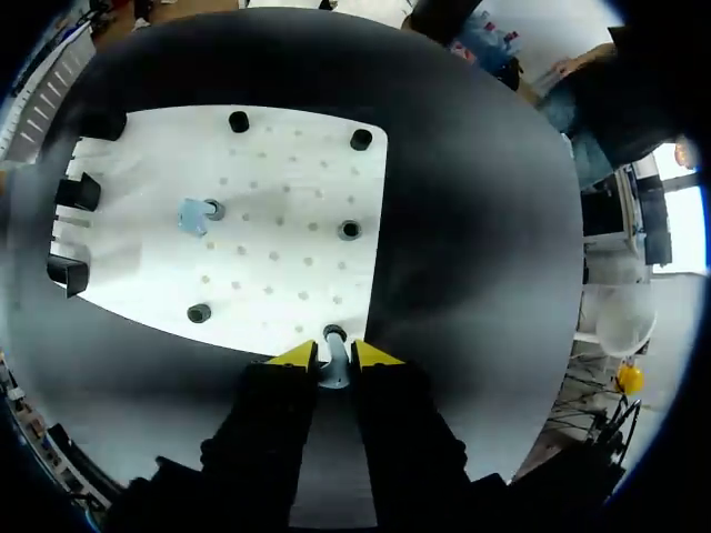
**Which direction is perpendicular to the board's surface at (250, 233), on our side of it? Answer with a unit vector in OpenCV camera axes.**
[0.25, 0.01, -0.97]

